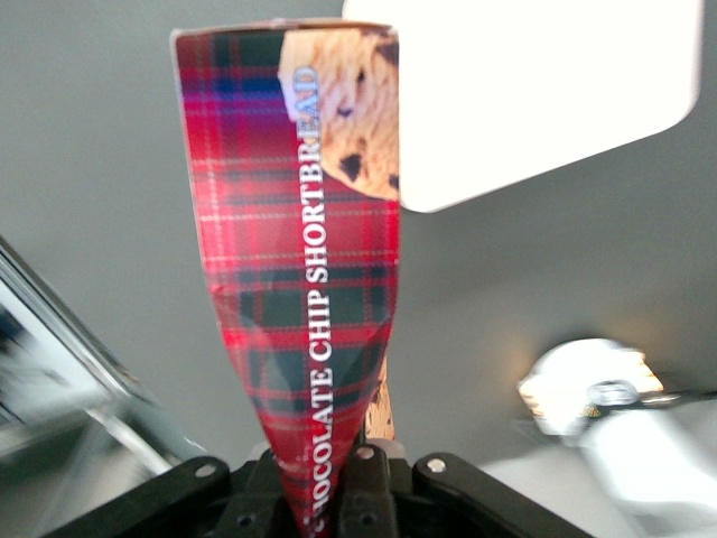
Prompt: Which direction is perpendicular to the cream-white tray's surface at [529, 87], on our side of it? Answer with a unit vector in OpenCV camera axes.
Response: (0.07, 0.43, -0.90)

